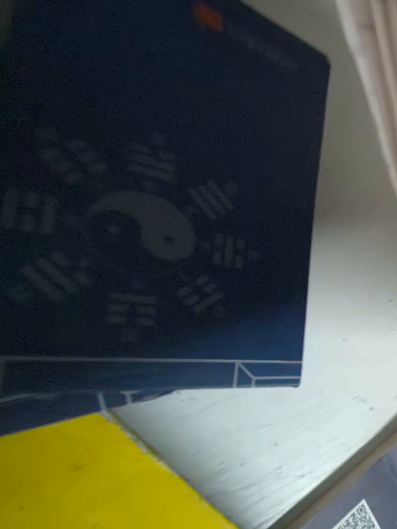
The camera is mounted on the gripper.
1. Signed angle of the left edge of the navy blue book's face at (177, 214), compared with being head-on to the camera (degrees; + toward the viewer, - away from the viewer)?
6
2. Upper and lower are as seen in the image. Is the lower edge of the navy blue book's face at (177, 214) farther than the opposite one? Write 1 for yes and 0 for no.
0
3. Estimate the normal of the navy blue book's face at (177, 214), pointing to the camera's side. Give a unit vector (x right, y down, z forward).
[0.13, -0.15, -0.98]
